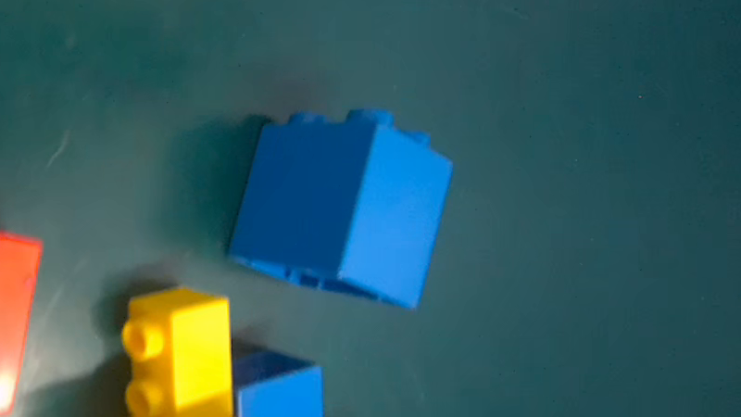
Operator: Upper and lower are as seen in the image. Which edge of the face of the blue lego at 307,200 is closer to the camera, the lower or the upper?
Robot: The lower edge
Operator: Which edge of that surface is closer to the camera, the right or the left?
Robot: The right edge
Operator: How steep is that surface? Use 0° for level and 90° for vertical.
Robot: 87°
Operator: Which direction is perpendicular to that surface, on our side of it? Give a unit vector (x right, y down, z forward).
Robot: x=-0.44, y=-0.24, z=-0.86
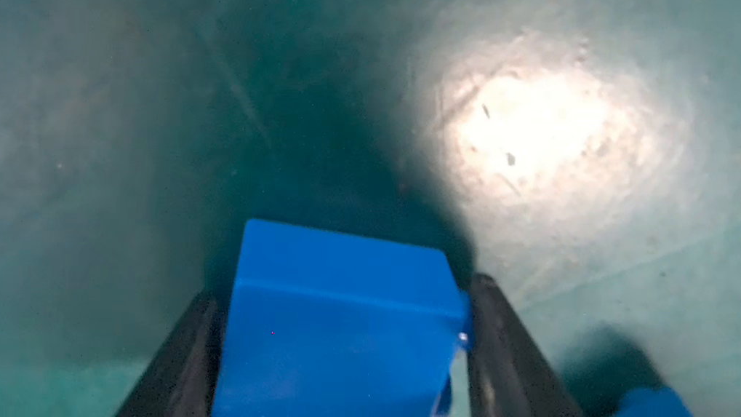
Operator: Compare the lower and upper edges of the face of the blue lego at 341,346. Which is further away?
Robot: The lower edge
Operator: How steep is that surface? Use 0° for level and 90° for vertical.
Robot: 5°
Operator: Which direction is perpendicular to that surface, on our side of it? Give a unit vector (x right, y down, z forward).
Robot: x=0.11, y=0.53, z=-0.84
